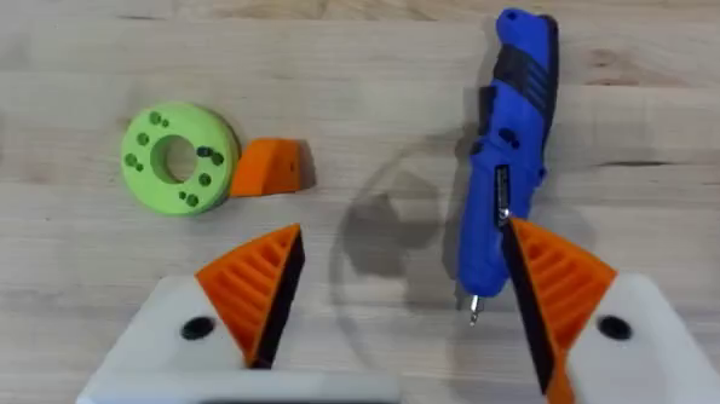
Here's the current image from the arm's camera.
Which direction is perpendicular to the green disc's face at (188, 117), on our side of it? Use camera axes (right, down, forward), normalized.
x=-0.14, y=0.07, z=-0.99
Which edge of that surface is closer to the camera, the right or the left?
right
